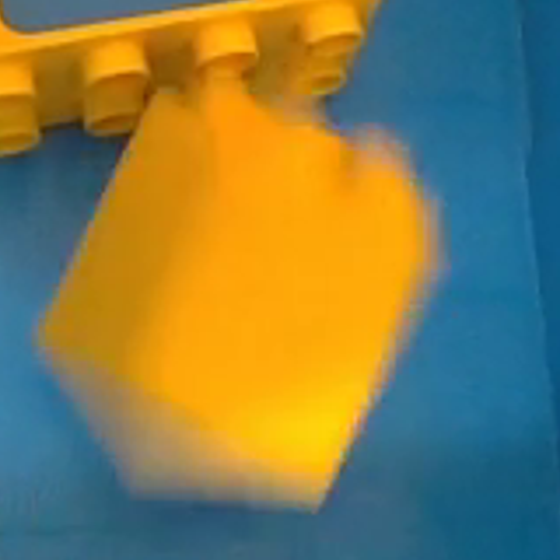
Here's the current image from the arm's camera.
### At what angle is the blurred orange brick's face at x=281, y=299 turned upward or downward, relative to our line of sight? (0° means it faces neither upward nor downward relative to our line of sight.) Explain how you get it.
Normal (right, down, forward): x=0.20, y=-0.31, z=-0.93
Result: 18 deg up

